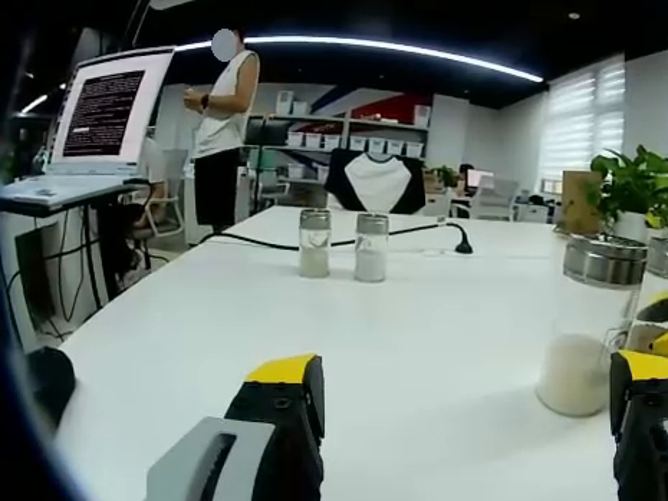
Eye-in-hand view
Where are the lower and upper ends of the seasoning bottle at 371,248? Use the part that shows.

370,282 and 373,213

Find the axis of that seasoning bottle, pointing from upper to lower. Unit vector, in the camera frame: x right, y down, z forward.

(-0.03, 0.98, 0.21)

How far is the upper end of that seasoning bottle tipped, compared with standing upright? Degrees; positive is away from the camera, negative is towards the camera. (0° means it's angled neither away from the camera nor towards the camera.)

2

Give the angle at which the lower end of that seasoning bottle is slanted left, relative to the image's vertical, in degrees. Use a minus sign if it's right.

3

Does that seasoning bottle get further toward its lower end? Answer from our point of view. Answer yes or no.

yes

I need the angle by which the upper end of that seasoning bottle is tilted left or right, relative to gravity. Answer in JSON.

{"direction": "none", "degrees": 0}

